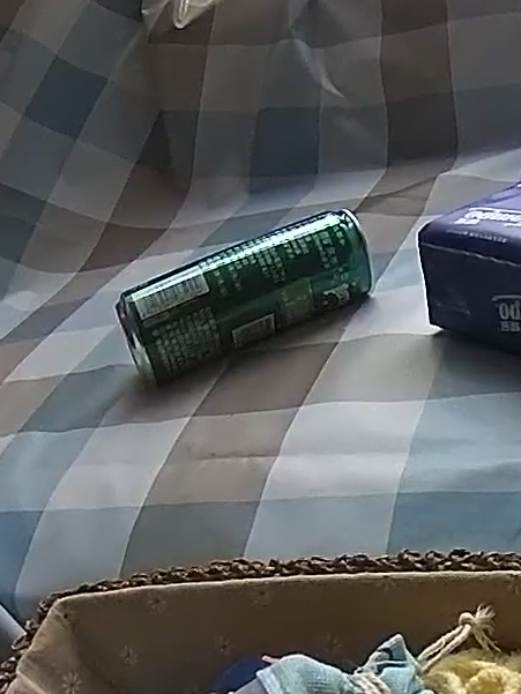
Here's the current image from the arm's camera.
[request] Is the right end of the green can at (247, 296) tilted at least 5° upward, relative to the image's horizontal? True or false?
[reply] True
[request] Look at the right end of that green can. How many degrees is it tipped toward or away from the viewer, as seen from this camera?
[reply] 9° away from the viewer
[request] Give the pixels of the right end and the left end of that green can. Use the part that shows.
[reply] (366, 246) and (130, 351)
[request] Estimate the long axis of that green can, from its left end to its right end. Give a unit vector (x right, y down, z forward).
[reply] (0.91, -0.40, 0.15)
